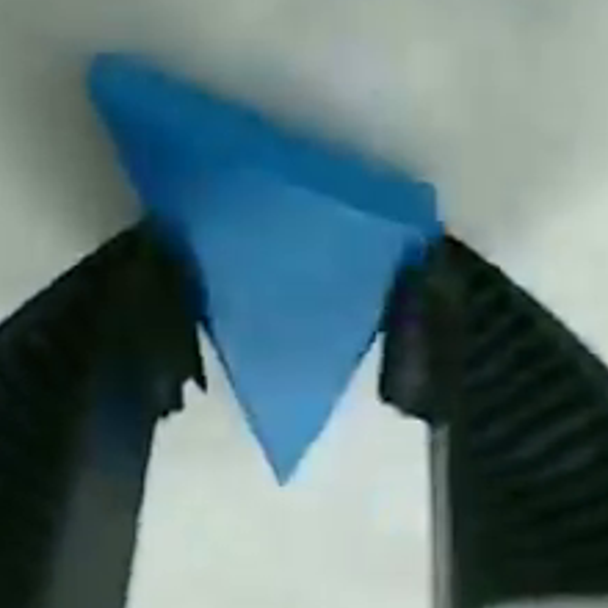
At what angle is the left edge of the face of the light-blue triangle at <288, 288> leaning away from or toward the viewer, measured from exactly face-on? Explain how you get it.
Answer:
Normal (right, down, forward): x=-0.07, y=0.60, z=-0.80
Result: 6° away from the viewer
